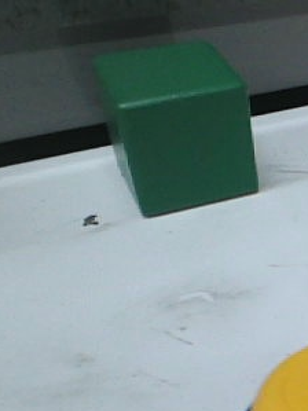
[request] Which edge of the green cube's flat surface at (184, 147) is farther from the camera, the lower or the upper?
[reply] lower
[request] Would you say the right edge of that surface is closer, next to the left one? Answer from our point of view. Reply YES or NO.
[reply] NO
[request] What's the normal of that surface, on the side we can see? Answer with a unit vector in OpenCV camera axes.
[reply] x=0.20, y=0.50, z=-0.84
